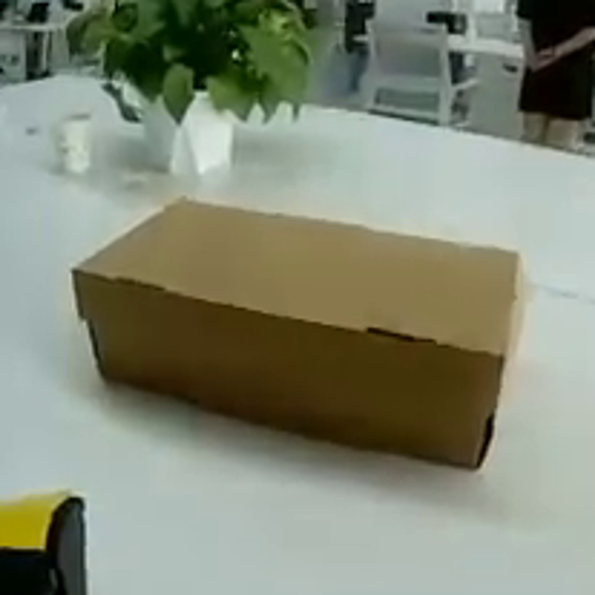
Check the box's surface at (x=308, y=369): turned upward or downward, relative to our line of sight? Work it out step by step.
Normal (right, down, forward): [-0.37, 0.48, -0.79]
Result: down
